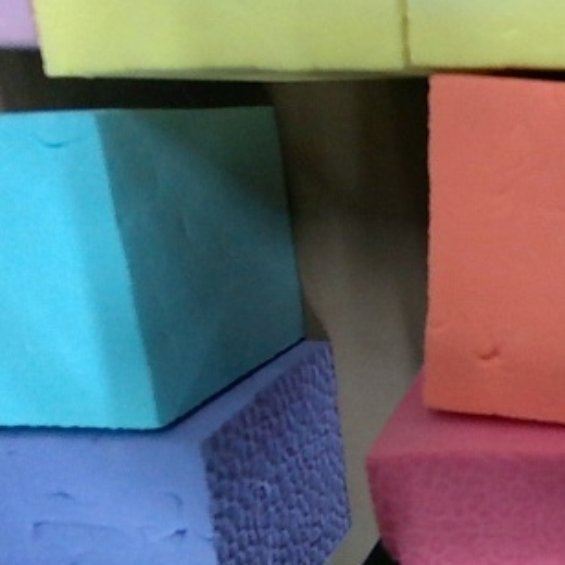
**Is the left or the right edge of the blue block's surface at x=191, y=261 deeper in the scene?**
The right edge.

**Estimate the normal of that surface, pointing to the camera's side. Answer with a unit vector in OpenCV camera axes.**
[0.85, 0.00, -0.53]

